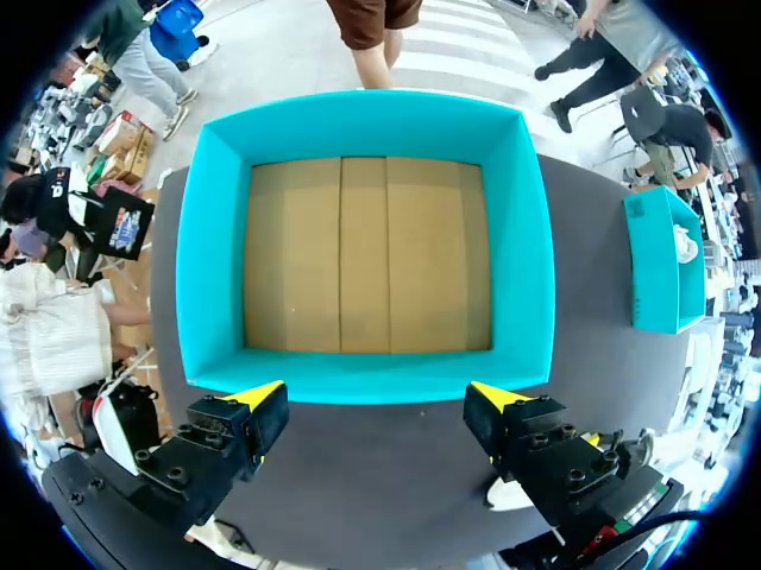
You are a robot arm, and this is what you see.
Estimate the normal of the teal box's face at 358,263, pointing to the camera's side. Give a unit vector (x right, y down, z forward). (0.02, -0.01, -1.00)
